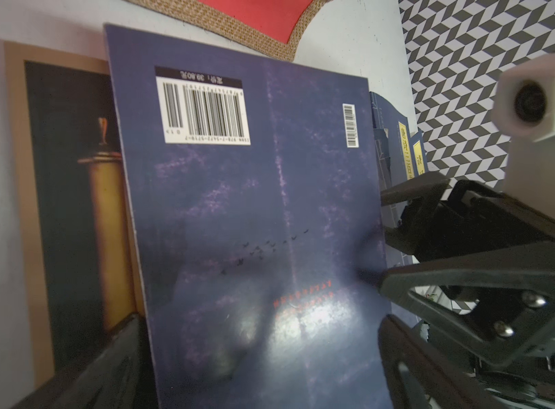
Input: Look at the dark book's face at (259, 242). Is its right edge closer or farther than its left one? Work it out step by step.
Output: Normal (right, down, forward): [0.59, -0.10, -0.80]
Result: farther
